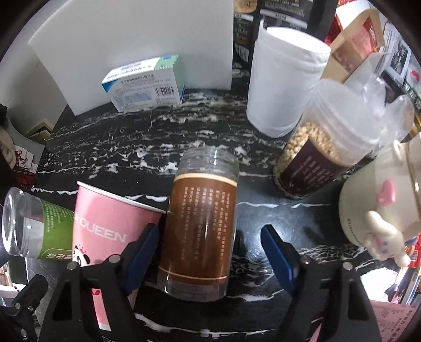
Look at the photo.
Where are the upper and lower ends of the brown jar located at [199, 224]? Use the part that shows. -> [211, 147] and [189, 301]
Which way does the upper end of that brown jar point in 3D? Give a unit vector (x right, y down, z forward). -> x=0.13, y=-0.92, z=0.37
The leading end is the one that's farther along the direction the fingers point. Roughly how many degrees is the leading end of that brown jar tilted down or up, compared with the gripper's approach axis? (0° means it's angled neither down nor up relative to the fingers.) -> 57 degrees up
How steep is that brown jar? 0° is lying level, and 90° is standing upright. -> 2 degrees
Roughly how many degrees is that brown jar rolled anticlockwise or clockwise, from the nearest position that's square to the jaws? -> 9 degrees clockwise
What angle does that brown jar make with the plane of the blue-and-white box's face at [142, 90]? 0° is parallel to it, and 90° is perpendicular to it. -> 83 degrees
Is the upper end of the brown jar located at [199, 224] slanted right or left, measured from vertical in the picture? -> right
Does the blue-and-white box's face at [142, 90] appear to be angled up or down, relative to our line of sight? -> down
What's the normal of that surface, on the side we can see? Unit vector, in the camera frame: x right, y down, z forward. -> x=-0.04, y=0.90, z=-0.44
